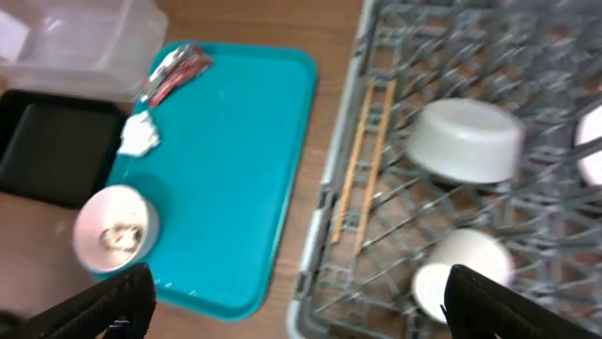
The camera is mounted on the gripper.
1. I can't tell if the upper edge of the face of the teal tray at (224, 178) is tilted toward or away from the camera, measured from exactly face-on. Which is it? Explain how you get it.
Normal (right, down, forward): x=-0.19, y=-0.26, z=-0.95
Result: Away from the camera.
